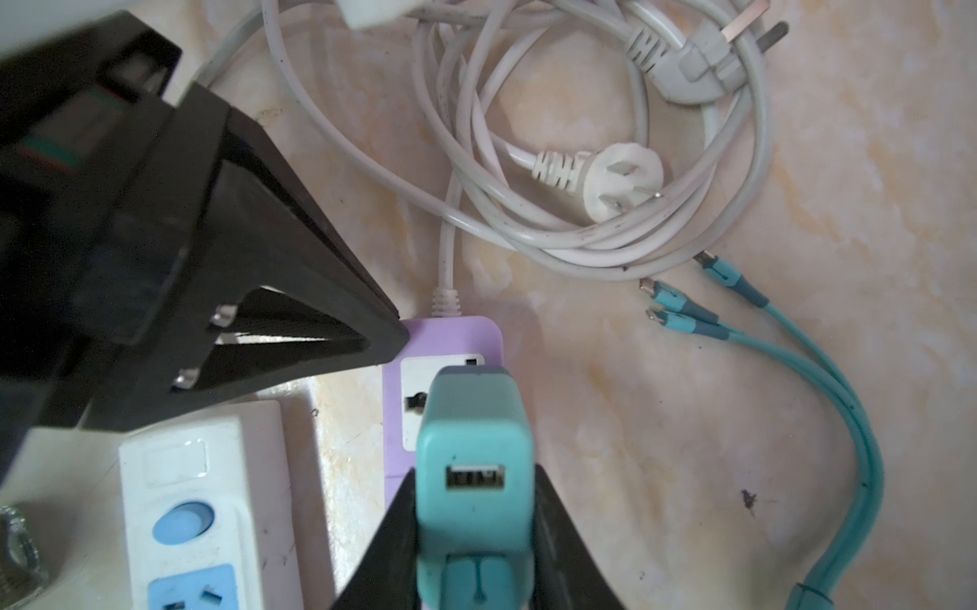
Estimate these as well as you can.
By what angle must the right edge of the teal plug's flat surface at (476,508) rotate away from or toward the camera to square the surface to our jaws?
0 degrees
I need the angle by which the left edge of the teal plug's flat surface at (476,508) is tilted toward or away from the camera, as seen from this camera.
1 degree toward
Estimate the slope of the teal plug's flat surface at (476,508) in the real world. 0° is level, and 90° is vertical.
5 degrees
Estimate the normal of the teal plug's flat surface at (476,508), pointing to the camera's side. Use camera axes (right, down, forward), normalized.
[0.05, 0.04, -1.00]
